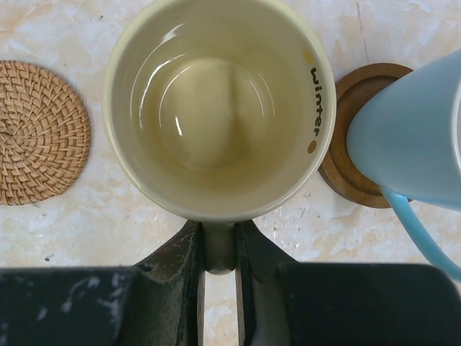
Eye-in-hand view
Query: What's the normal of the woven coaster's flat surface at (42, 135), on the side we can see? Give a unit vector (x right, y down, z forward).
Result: [0.12, 0.03, -0.99]
